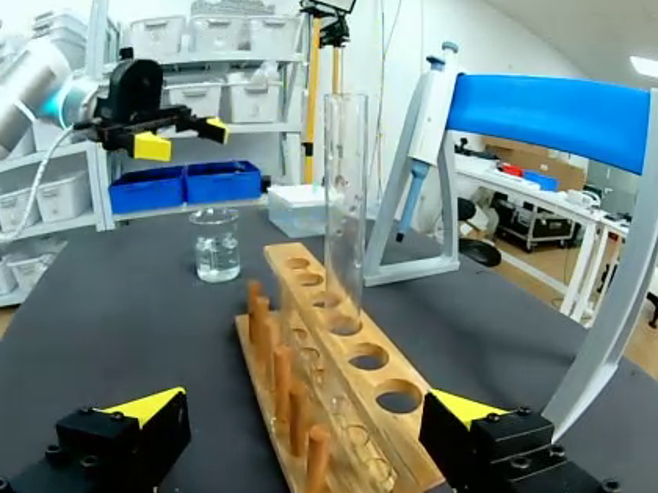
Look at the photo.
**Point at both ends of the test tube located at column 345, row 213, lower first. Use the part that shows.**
column 343, row 334 and column 344, row 94

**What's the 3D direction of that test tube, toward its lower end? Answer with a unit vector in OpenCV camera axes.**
(0.01, 0.93, 0.38)

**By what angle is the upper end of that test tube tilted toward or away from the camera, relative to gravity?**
1° toward the camera

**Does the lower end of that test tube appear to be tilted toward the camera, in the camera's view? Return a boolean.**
False

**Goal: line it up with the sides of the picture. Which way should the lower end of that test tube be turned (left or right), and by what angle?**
0°

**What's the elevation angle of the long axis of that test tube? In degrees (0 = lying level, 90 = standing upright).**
87°

